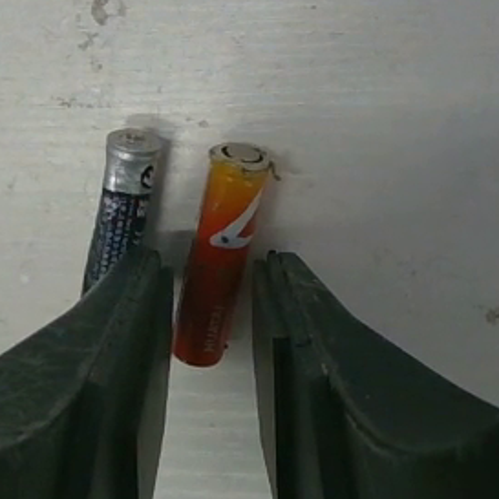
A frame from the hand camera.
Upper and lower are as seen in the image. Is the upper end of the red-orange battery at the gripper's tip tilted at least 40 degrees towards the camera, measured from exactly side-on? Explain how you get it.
Ends: upper (x=245, y=143); lower (x=191, y=364)
Axis, lower to upper (right, down, forward): (0.23, -0.85, -0.47)
Result: no

